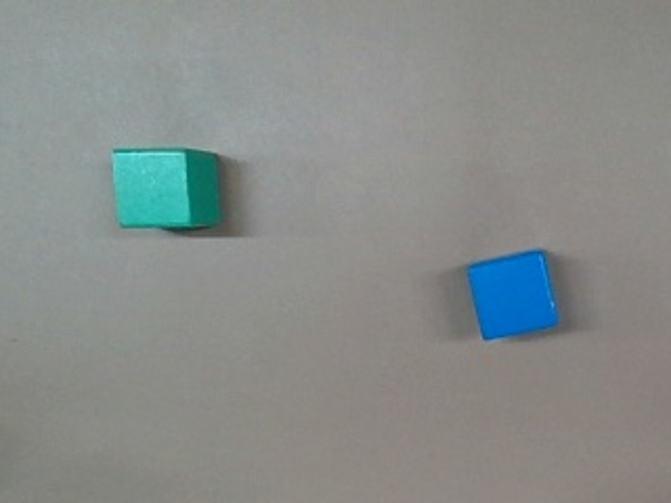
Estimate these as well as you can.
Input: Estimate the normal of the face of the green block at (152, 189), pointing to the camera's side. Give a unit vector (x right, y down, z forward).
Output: (-0.23, 0.05, -0.97)
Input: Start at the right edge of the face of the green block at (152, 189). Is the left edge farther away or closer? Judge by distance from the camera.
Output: farther away
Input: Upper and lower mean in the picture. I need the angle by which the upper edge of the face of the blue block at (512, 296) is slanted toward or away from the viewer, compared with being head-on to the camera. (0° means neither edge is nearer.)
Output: toward the viewer by 6 degrees
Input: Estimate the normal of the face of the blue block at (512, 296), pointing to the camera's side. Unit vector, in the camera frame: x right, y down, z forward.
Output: (-0.26, 0.05, -0.96)
